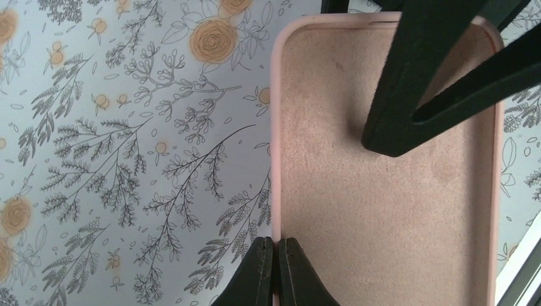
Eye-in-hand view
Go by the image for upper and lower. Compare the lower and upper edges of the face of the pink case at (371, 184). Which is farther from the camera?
The lower edge
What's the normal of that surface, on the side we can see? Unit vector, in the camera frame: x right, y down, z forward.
[0.04, 0.10, -0.99]
